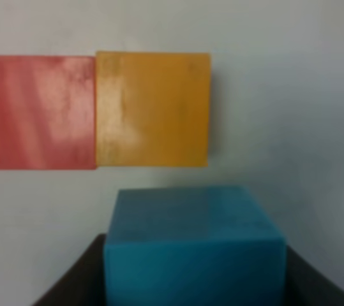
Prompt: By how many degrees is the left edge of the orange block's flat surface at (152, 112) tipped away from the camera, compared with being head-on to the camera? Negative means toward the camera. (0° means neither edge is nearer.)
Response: 0

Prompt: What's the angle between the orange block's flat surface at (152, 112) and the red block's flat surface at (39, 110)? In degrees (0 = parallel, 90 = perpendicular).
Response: 1°

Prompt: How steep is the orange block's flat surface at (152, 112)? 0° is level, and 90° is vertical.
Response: 1°

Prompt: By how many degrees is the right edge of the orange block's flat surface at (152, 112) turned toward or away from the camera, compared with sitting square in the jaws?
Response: 0°

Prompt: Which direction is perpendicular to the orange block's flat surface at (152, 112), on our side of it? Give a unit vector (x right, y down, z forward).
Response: (0.04, 0.09, -1.00)

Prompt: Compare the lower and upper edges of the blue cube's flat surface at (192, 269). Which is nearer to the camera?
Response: upper

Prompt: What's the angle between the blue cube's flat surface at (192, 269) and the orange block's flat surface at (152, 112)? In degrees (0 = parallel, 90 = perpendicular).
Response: 3°

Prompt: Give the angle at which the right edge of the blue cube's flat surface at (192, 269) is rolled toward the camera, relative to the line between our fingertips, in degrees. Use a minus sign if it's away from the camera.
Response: -2

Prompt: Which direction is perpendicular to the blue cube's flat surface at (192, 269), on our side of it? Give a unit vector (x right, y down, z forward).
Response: (0.07, 0.13, -0.99)

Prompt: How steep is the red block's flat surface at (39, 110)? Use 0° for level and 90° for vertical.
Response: 0°

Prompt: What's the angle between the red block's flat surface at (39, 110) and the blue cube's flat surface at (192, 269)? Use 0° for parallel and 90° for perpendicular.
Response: 3°

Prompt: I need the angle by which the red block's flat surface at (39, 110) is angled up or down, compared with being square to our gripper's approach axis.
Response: 17° up

